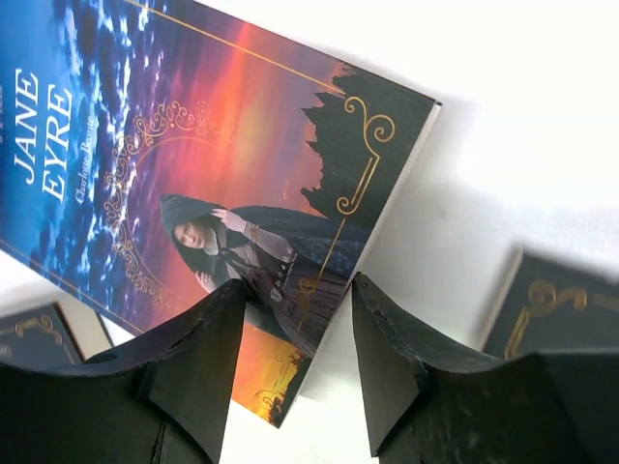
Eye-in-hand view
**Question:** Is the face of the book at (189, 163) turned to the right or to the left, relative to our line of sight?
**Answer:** left

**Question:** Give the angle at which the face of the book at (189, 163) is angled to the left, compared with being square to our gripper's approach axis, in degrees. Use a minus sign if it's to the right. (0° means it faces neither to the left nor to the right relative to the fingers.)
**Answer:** 23

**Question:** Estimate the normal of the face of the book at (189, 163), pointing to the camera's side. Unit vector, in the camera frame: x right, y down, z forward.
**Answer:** (-0.33, 0.23, -0.91)

